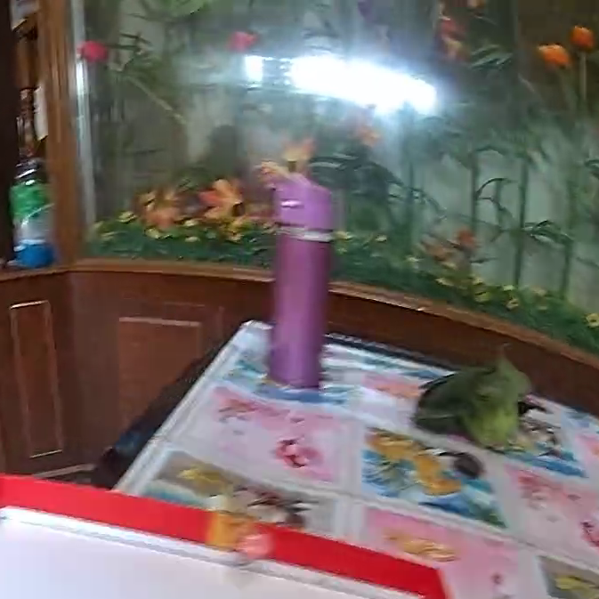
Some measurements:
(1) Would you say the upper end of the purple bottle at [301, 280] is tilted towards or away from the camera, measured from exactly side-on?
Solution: Towards the camera
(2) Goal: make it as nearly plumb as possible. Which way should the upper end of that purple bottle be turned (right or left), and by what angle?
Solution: Turn it 5 degrees right
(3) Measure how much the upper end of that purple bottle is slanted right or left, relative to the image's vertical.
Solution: 3 degrees right
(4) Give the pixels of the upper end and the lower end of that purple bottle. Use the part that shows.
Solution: [304, 175] and [293, 386]
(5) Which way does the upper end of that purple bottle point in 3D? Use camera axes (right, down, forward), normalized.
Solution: x=0.09, y=-0.97, z=-0.22
